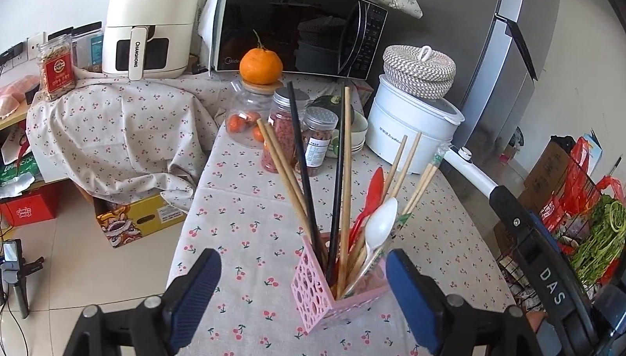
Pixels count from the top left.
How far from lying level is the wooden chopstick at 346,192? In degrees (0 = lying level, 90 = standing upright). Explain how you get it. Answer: Ends: upper 347,86; lower 340,297
Axis, lower to upper (right, down, forward): [0.01, -0.99, -0.11]
Up: [0.24, -0.76, -0.60]
Result: 55 degrees
